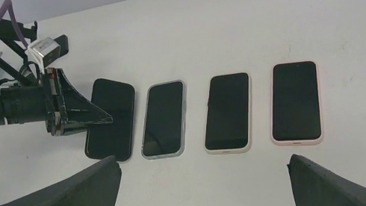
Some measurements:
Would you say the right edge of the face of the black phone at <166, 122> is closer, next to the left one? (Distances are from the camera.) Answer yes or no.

yes

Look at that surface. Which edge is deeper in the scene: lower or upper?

upper

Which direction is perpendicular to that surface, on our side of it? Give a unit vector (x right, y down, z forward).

x=-0.37, y=-0.52, z=-0.77

